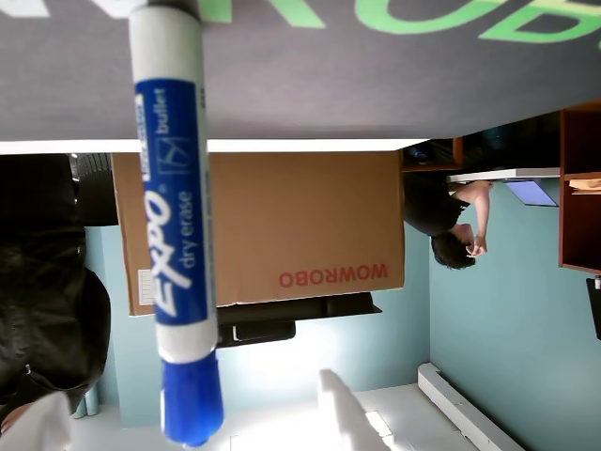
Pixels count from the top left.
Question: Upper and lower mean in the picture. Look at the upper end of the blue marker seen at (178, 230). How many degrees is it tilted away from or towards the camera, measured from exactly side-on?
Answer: 8 deg towards

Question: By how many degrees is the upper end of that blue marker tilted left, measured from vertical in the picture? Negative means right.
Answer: 4

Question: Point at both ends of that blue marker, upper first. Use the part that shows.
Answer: (162, 6) and (194, 447)

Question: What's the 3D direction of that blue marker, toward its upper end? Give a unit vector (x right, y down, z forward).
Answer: (-0.03, -0.99, -0.11)

